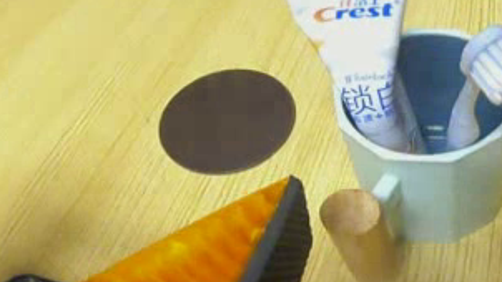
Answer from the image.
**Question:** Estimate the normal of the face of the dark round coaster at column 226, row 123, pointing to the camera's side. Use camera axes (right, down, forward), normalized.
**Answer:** x=-0.28, y=-0.55, z=-0.79

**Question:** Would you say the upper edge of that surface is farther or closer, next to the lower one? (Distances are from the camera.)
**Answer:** farther

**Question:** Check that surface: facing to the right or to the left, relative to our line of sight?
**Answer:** left

